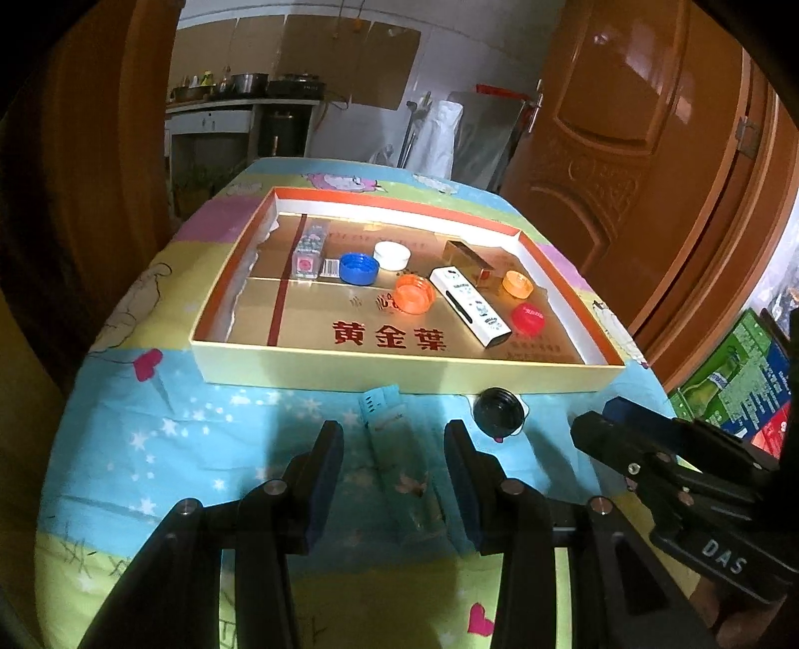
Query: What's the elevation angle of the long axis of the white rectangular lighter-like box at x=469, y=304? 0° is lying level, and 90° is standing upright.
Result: 4 deg.
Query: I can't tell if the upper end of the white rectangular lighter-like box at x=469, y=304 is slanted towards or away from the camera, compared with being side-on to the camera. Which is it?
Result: Away from the camera.
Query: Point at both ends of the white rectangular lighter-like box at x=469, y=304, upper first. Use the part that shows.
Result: x=436, y=267 and x=501, y=343
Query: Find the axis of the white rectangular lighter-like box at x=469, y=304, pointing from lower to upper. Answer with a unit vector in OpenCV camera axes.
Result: (-0.49, -0.72, 0.50)
